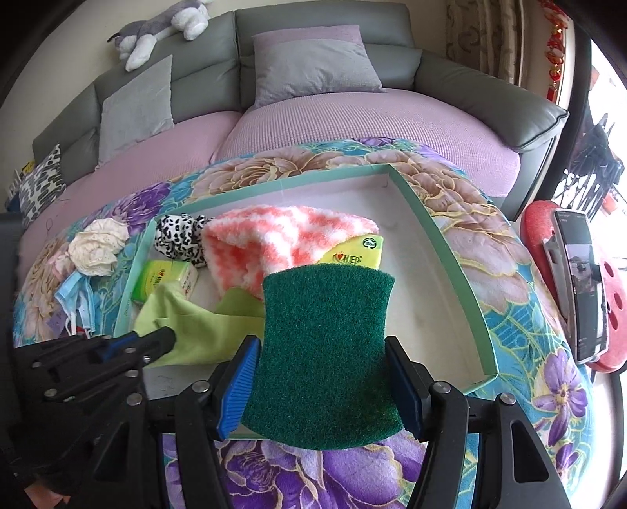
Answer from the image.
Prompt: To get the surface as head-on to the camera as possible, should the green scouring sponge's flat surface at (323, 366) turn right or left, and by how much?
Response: turn it 4 deg right

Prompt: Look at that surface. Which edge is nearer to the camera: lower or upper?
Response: lower

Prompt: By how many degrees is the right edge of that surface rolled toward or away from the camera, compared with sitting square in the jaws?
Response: 6 deg toward

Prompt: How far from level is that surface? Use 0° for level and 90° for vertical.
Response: 4 deg

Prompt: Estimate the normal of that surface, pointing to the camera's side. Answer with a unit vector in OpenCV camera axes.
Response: x=-0.11, y=-0.58, z=-0.81

